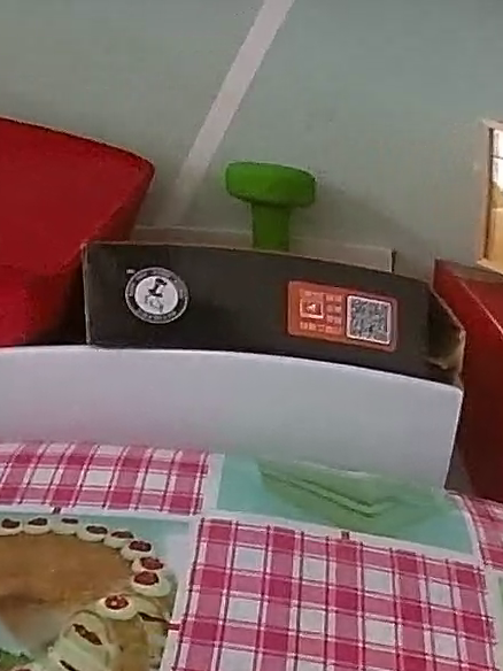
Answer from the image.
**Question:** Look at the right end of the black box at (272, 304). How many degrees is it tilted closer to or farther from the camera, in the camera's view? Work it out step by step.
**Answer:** Ends: right (456, 340); left (84, 293)
Axis, left to right (right, down, forward): [0.99, 0.06, 0.09]
Result: 7° farther

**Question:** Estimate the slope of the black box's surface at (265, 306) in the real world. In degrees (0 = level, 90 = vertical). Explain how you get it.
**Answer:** Normal (right, down, forward): [0.09, 0.01, -1.00]
Up: [0.03, -0.92, -0.40]
Result: 67°

